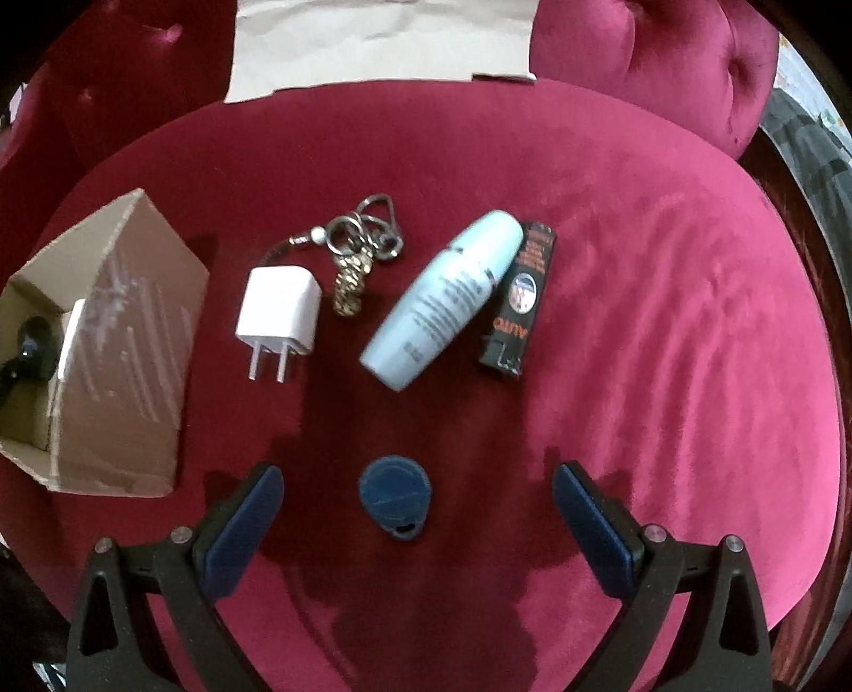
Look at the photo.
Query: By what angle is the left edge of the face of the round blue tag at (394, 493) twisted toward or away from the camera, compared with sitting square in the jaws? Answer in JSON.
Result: {"direction": "none", "degrees": 0}
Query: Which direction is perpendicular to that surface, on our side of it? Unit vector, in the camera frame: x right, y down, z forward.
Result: x=0.01, y=-0.40, z=-0.92
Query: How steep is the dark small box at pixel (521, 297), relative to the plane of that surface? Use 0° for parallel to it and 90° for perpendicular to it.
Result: 5°
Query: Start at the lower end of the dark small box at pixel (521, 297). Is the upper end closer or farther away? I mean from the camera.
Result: Farther away
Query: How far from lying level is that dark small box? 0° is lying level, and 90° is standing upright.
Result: 2°
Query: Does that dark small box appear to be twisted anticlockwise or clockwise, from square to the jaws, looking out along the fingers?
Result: Clockwise
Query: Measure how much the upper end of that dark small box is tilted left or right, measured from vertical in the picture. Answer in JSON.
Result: {"direction": "right", "degrees": 18}
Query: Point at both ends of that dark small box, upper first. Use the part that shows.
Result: (543, 224) and (495, 370)
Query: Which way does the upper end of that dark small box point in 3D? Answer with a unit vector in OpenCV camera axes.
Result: x=0.39, y=-0.88, z=0.28
